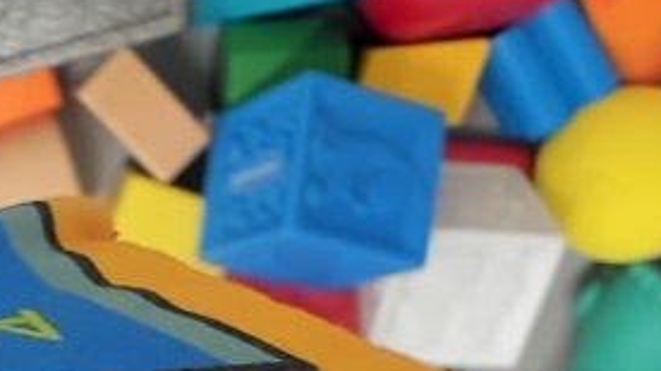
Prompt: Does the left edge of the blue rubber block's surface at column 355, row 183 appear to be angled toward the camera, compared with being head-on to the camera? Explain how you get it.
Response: Normal (right, down, forward): (0.59, -0.19, -0.78)
Result: Yes.

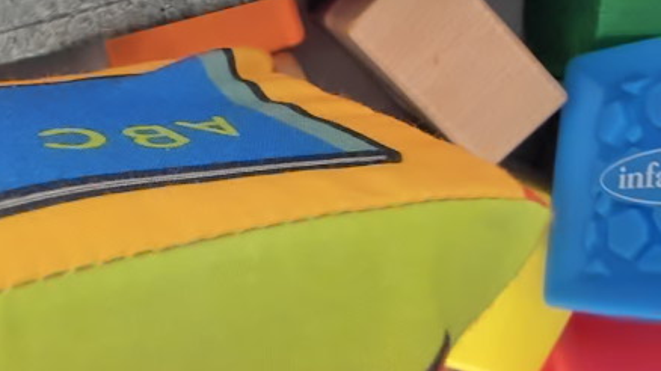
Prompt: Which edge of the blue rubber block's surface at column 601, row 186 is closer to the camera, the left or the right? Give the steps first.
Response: Normal (right, down, forward): (-0.78, -0.15, -0.60)
Result: The right edge.

